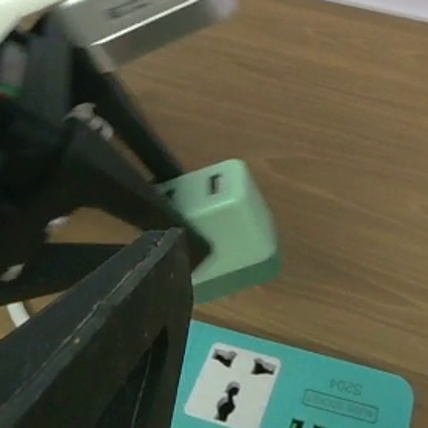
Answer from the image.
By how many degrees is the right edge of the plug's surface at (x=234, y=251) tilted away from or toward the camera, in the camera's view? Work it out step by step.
Normal (right, down, forward): [0.05, 0.64, -0.77]
Result: 6 deg away
